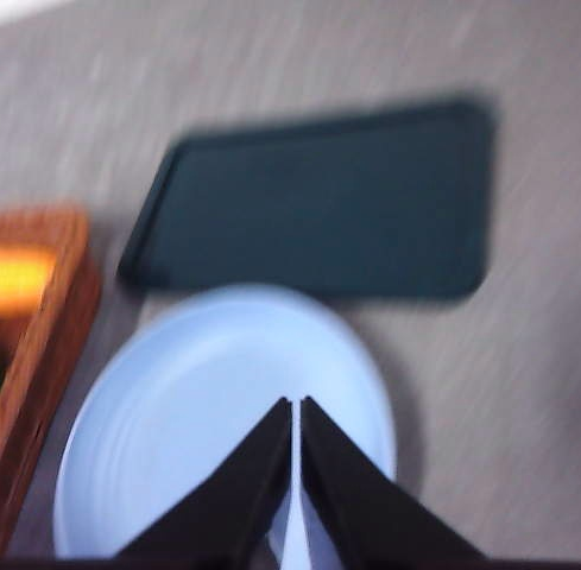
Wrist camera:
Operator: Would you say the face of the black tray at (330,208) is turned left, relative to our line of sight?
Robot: Yes
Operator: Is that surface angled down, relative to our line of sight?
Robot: No
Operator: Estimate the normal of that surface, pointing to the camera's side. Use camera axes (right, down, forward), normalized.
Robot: x=-0.40, y=-0.46, z=-0.79
